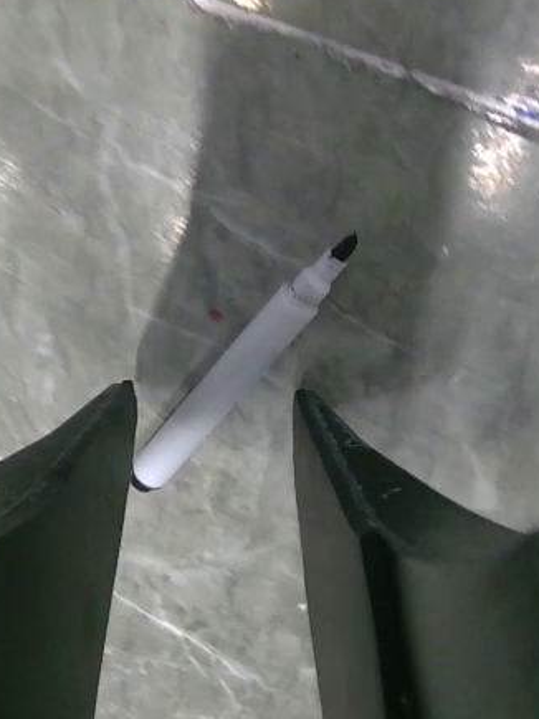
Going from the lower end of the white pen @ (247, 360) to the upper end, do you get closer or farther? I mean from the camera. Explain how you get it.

Ends: upper (354, 233); lower (138, 488)
Axis, lower to upper (right, down, forward): [0.56, -0.64, -0.53]
Result: Closer

